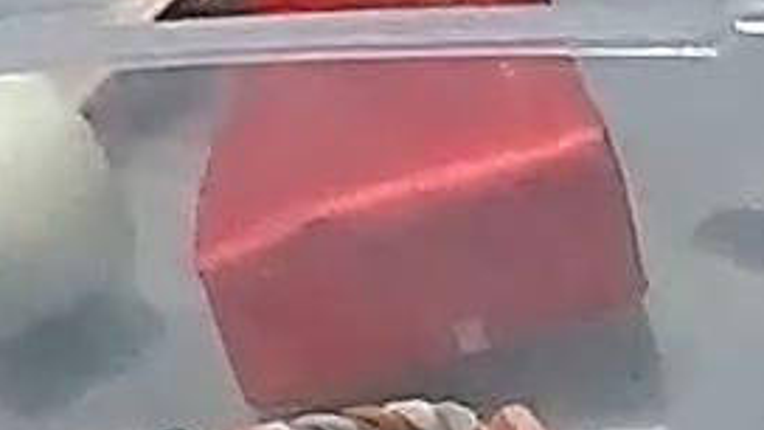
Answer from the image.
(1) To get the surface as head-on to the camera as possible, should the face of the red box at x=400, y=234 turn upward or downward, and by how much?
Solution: turn it 45° up
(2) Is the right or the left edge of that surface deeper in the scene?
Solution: left
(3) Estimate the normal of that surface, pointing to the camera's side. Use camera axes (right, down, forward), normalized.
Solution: x=-0.29, y=0.67, z=-0.68
